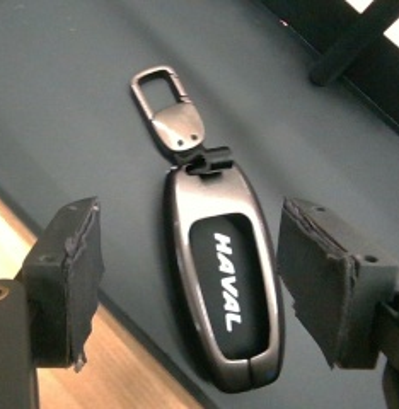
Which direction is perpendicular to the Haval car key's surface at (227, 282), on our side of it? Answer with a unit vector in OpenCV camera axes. (0.11, -0.22, -0.97)
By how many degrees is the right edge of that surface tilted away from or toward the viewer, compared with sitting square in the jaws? 0 degrees
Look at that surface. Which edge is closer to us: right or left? left
